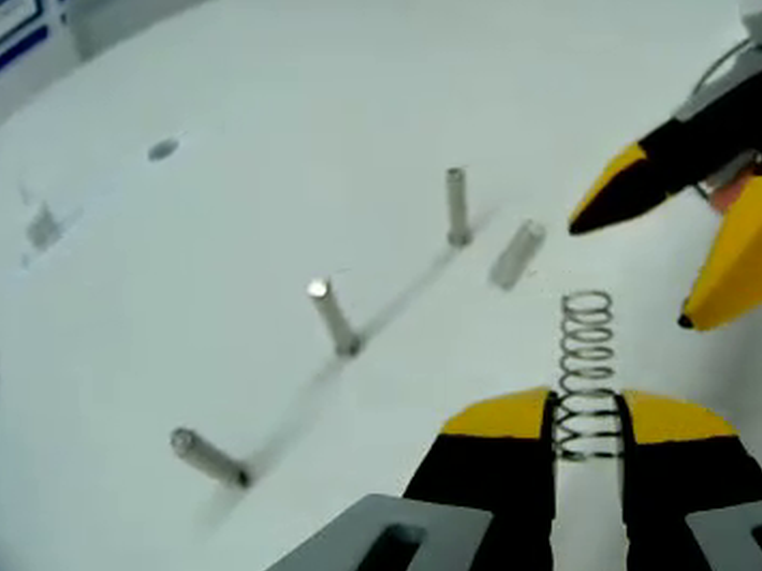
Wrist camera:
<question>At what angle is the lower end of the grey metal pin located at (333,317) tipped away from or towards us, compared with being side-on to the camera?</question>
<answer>52 degrees away</answer>
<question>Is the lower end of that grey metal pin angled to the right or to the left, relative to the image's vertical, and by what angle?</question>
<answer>28 degrees right</answer>
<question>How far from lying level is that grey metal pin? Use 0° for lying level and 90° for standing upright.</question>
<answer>88 degrees</answer>
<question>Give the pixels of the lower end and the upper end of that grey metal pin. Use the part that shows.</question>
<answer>(354,354) and (314,280)</answer>
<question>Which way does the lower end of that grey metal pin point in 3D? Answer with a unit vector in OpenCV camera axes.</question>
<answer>x=0.21, y=0.61, z=0.77</answer>
